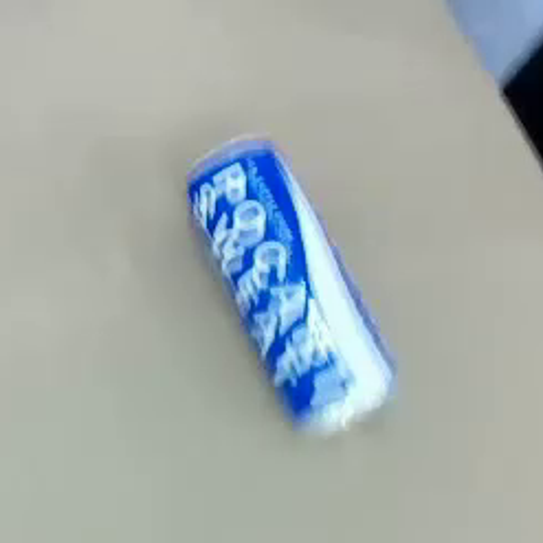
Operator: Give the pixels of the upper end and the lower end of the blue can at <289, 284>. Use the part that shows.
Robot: <218, 148> and <354, 423>
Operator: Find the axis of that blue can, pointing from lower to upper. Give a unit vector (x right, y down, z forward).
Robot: x=-0.42, y=-0.87, z=0.24
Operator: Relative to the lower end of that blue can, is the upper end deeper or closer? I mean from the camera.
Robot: deeper
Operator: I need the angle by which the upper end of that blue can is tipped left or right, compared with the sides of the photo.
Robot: 26 degrees left
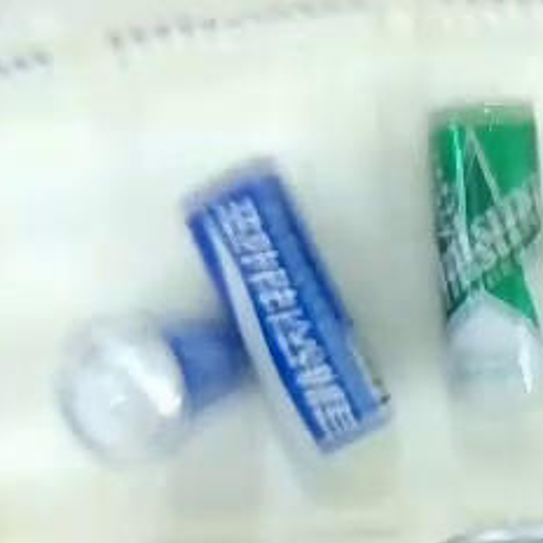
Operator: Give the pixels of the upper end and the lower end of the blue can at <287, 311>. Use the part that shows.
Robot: <225, 175> and <351, 445>
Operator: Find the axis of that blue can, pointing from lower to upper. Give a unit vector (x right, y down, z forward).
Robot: x=-0.42, y=-0.89, z=0.17
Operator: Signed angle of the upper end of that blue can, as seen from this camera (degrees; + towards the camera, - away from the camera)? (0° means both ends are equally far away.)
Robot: -7
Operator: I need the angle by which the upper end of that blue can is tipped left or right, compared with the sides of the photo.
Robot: 25 degrees left
